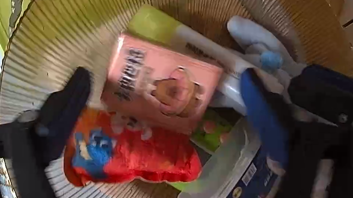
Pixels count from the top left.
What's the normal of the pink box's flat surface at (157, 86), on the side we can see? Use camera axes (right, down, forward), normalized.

[0.14, 0.39, -0.91]

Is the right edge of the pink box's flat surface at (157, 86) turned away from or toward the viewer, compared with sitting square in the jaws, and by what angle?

Away from the viewer by 5 deg

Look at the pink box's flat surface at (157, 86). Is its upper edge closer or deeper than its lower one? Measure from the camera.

Closer

